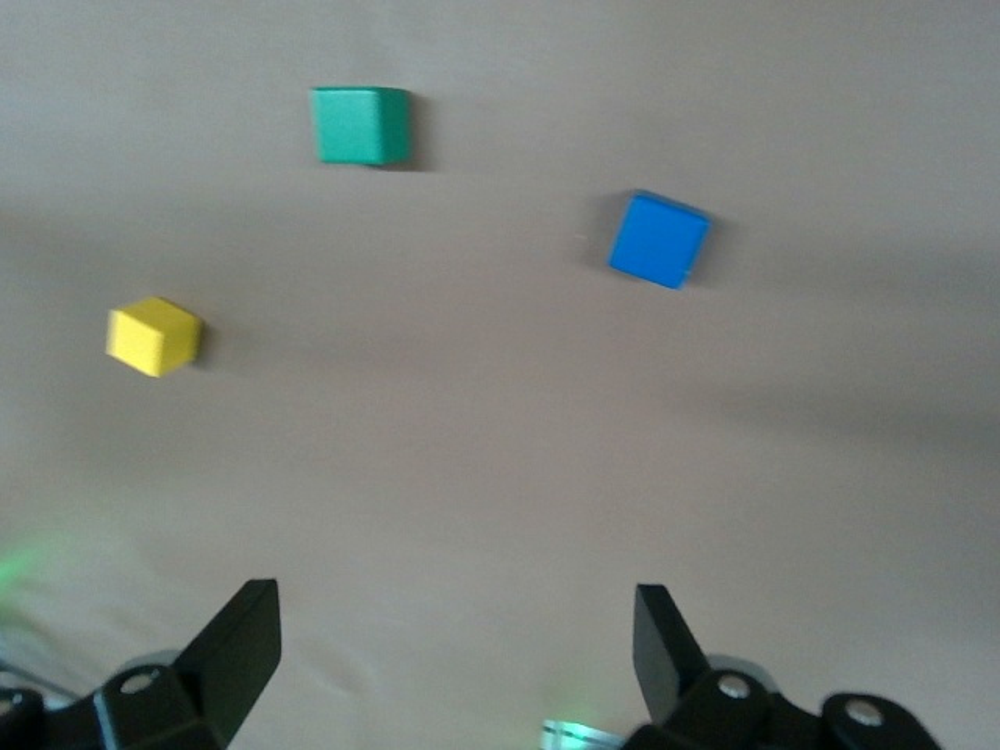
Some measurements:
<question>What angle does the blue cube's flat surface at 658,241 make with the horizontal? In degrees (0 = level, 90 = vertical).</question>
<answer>3°</answer>
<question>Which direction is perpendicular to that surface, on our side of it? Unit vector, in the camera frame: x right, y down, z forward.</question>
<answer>(-0.28, 0.33, -0.90)</answer>
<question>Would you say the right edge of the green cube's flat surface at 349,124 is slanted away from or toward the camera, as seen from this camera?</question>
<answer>Toward</answer>
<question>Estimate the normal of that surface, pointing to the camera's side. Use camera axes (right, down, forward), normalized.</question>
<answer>(-0.22, 0.40, -0.89)</answer>
